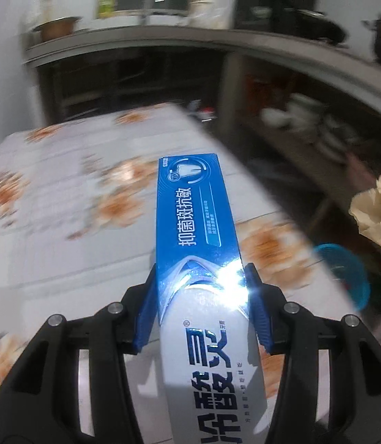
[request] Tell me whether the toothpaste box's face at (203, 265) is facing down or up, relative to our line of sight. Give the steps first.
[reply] Normal (right, down, forward): x=-0.02, y=-0.57, z=-0.82
Result: up
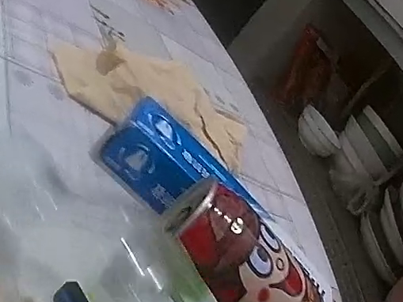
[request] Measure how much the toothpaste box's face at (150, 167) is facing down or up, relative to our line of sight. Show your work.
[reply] Normal (right, down, forward): x=-0.08, y=0.39, z=-0.92
Result: down by 25 degrees
